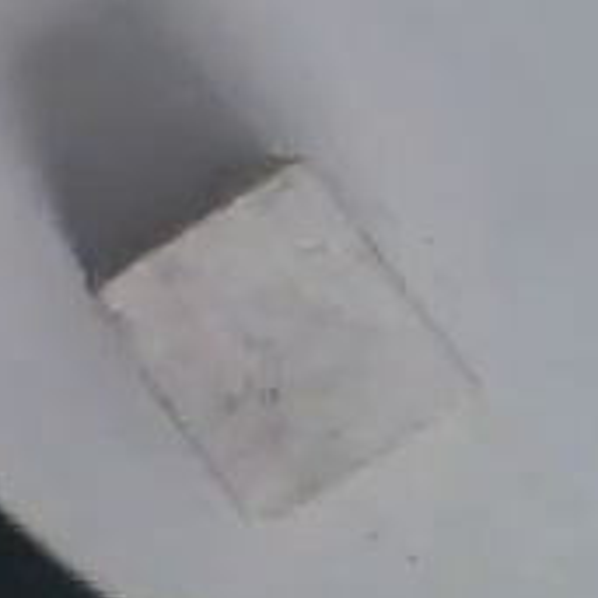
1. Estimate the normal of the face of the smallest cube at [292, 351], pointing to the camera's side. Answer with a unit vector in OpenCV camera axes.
(0.02, 0.01, -1.00)
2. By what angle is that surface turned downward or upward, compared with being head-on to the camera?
2° down.
